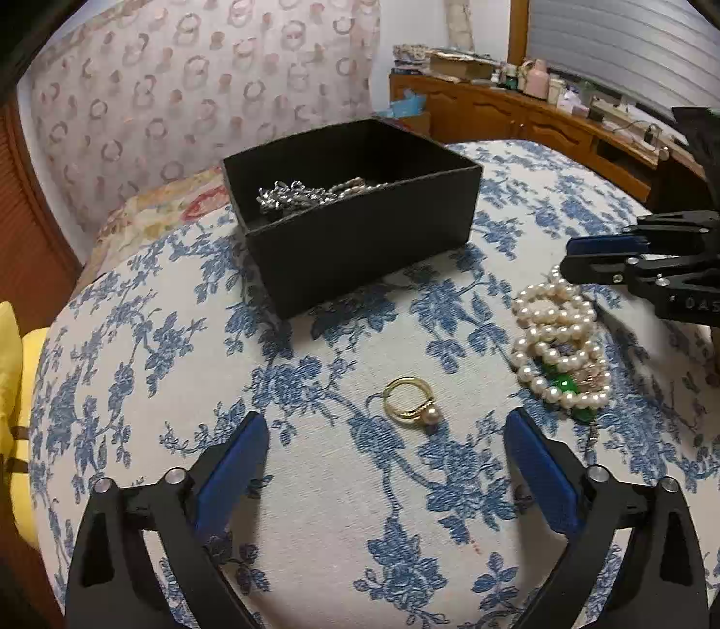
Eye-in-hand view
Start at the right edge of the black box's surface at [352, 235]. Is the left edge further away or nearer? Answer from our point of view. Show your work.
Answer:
Normal (right, down, forward): [0.47, 0.67, -0.57]
Result: Nearer.
